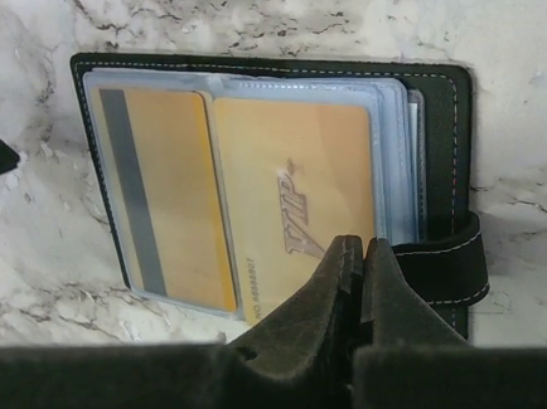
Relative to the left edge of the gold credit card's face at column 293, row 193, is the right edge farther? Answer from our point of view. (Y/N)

N

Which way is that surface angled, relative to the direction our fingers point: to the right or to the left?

left

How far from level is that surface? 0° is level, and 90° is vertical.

1°

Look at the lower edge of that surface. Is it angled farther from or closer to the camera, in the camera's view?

farther

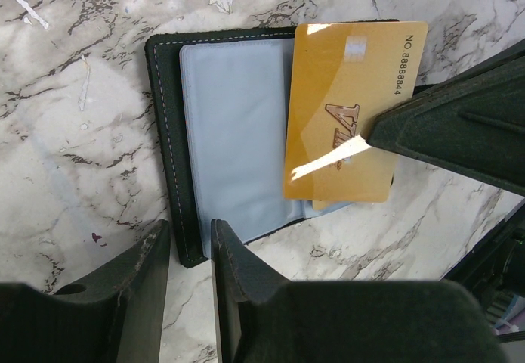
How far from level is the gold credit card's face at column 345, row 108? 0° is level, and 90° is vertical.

37°

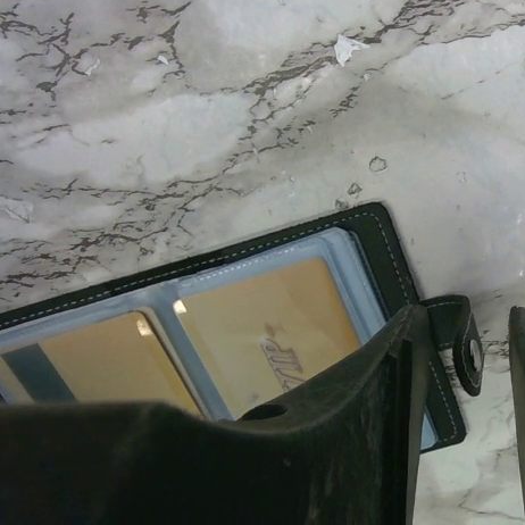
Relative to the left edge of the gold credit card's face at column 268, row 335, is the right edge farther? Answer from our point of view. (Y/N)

N

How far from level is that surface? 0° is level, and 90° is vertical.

4°

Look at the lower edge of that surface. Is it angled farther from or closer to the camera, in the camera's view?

farther

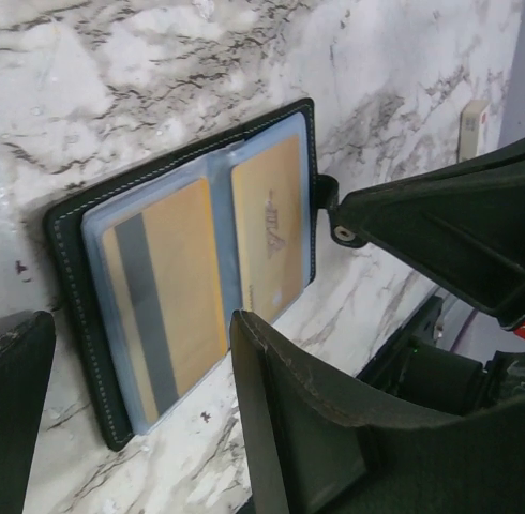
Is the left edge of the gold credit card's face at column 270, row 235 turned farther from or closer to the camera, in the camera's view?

closer

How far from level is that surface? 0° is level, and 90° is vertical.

1°

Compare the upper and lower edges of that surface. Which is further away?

lower

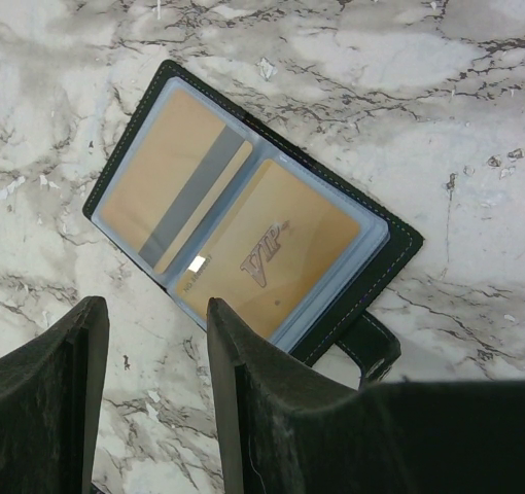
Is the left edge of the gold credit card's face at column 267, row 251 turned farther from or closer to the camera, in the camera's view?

farther

